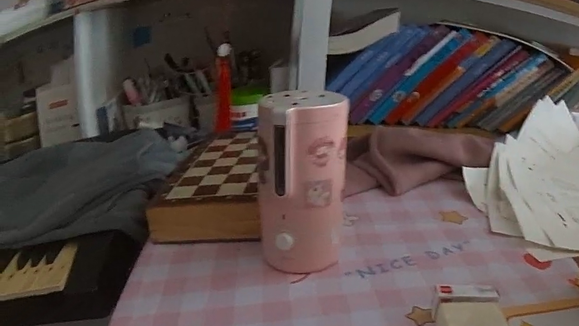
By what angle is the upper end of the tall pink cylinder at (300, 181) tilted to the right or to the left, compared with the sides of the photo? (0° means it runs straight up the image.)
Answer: 2 deg right
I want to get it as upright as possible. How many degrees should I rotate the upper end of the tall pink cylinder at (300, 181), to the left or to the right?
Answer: Turn it 2 deg left
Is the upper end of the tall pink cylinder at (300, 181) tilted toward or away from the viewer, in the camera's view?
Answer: Toward
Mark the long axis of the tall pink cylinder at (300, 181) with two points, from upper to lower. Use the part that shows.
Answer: (306, 90) and (300, 274)
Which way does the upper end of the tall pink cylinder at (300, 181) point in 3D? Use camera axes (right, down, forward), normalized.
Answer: x=0.01, y=-0.94, z=-0.33
